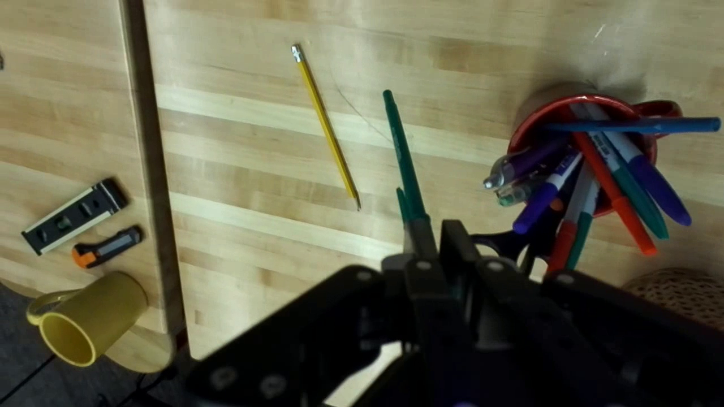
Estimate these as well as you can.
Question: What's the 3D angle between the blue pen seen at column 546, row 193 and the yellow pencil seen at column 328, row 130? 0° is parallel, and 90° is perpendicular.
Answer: 78 degrees

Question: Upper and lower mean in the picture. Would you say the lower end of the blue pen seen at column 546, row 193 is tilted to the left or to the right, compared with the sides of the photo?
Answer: to the left

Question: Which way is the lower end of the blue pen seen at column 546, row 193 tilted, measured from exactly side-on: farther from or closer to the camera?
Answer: closer to the camera

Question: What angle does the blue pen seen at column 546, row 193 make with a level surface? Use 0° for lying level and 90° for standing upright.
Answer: 54 degrees

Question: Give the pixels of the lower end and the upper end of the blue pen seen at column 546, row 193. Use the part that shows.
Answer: column 516, row 232 and column 578, row 150

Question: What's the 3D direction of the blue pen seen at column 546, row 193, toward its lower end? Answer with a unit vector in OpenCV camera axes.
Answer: [-0.65, 0.63, -0.42]

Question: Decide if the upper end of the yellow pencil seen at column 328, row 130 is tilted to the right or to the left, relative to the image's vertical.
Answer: to the left

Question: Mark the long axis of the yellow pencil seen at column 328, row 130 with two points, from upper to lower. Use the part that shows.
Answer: column 294, row 44 and column 359, row 209

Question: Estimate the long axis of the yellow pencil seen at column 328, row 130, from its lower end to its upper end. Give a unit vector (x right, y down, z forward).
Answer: [-0.34, -0.89, -0.31]

